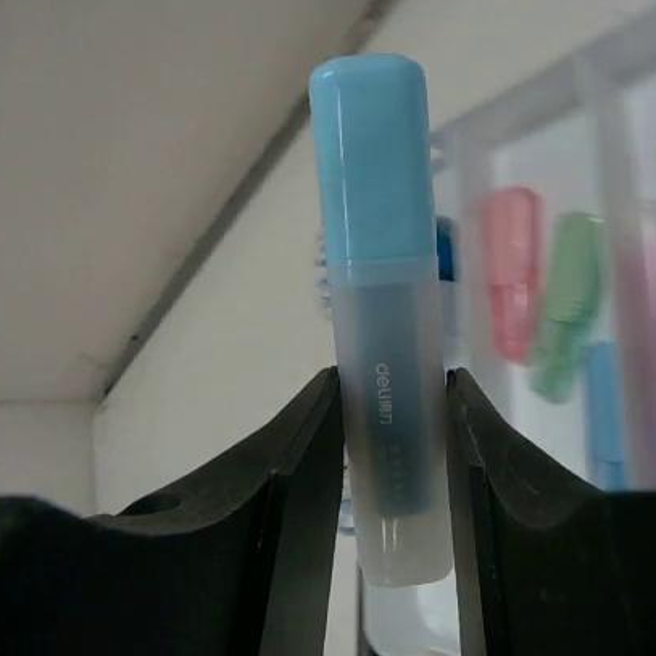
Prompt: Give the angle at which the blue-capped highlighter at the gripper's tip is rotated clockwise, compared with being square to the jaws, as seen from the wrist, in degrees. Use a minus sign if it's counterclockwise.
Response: -5

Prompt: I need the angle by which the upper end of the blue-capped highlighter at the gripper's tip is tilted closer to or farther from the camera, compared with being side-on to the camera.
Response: 11 degrees closer

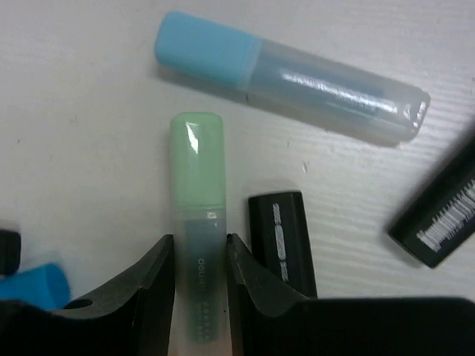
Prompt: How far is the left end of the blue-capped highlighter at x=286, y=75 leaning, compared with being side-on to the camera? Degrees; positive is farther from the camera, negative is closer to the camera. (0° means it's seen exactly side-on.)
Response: -4

